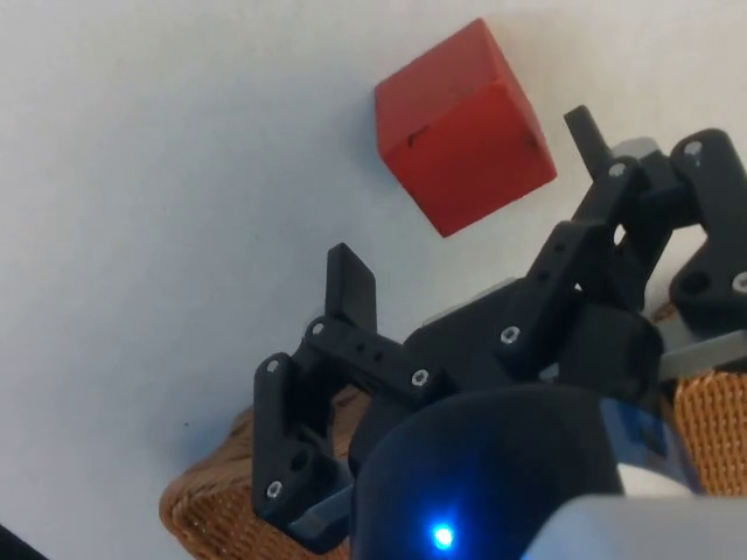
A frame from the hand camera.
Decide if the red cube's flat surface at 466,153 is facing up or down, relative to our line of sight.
Down
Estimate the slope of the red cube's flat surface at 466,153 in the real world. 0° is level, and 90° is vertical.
1 degree
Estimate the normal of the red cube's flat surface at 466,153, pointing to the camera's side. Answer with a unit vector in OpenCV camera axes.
x=0.01, y=0.67, z=-0.74
